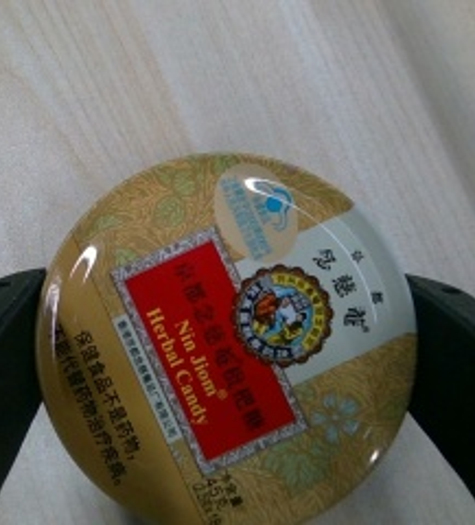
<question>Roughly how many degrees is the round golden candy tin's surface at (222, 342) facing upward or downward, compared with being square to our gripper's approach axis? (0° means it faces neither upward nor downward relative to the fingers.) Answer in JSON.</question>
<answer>{"direction": "up", "degrees": 21}</answer>
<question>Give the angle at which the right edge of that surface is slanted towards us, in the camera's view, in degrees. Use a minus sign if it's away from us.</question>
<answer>-5</answer>
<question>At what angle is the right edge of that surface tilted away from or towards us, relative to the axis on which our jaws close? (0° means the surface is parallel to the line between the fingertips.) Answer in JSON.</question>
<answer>{"direction": "towards", "degrees": 2}</answer>
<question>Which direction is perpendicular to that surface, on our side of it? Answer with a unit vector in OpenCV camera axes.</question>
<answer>x=0.12, y=-0.05, z=-0.99</answer>
